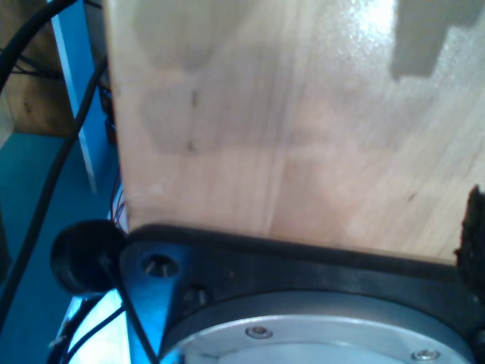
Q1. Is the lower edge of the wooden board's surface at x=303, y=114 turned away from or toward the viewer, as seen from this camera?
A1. away

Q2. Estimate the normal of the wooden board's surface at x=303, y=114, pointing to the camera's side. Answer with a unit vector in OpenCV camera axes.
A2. [-0.08, 0.68, -0.73]

